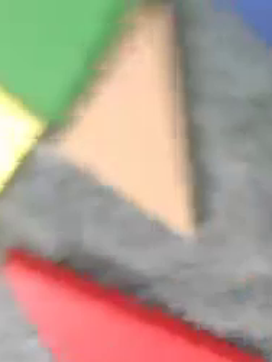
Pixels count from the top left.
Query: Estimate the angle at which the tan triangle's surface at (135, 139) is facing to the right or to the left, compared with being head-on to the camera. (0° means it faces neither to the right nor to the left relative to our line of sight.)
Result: 5° left
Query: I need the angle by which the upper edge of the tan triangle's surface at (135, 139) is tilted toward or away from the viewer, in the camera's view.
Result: 17° toward
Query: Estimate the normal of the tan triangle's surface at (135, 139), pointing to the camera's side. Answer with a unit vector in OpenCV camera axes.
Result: [-0.09, 0.34, -0.94]
